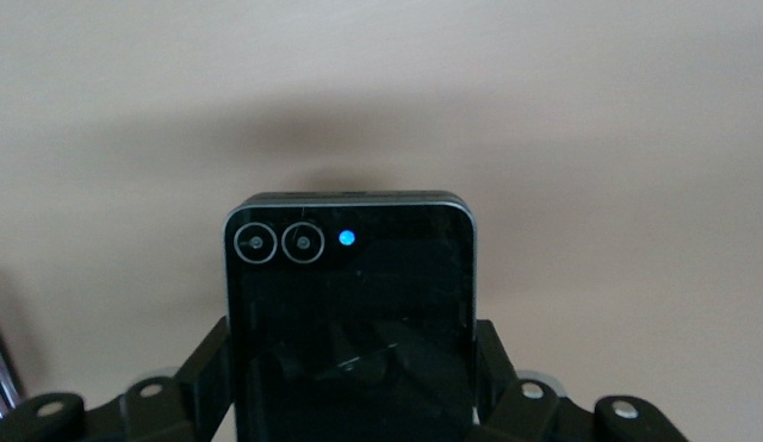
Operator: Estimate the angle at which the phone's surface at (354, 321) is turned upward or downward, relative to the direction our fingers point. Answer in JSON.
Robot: {"direction": "down", "degrees": 2}
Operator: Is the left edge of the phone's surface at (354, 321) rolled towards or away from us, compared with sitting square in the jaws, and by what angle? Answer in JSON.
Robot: {"direction": "towards", "degrees": 1}
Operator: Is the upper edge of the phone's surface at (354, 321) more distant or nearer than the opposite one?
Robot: Nearer
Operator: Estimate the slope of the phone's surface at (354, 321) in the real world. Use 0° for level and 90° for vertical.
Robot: 8°
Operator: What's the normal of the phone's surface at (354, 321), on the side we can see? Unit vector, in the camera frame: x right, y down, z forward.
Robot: (0.01, 0.25, -0.97)
